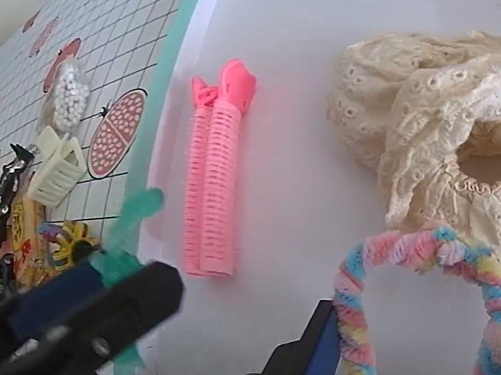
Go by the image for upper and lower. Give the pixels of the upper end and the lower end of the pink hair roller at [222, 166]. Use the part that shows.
[239, 59] and [214, 274]
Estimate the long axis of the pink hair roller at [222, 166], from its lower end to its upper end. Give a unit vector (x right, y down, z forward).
(0.07, -0.93, 0.36)
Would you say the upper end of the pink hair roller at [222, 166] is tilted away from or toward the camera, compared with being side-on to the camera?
away
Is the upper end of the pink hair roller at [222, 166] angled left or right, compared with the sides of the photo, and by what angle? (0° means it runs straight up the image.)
7 degrees right
